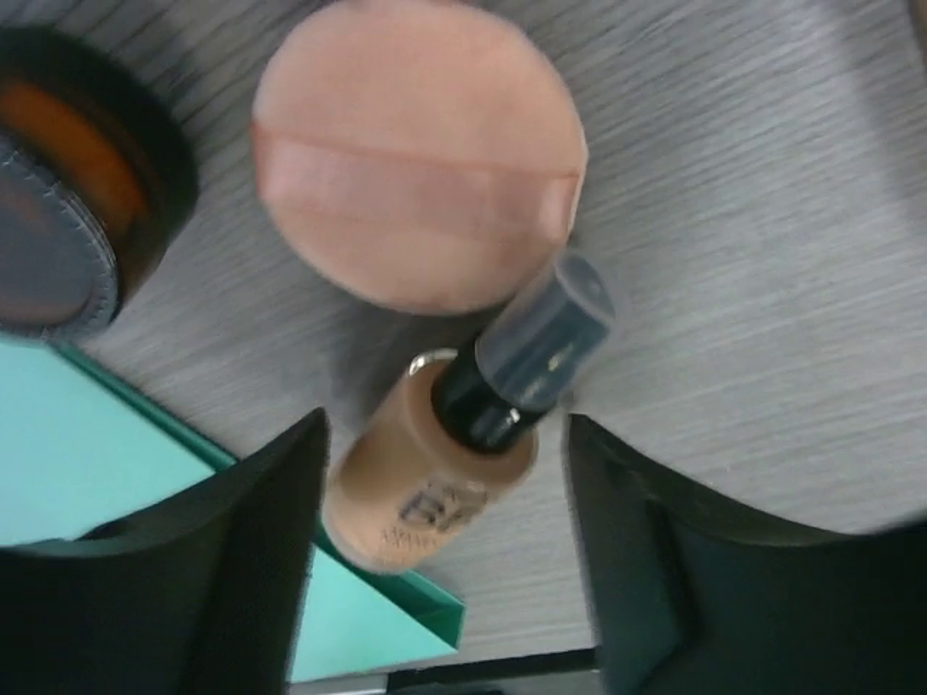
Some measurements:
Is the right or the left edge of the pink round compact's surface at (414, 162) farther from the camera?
left
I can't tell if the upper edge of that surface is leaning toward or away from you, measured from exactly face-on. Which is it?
toward
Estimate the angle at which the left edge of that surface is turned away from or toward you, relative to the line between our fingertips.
5° away
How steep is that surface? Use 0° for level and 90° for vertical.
3°
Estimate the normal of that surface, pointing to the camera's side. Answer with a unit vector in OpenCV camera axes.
(-0.08, 0.65, -0.76)
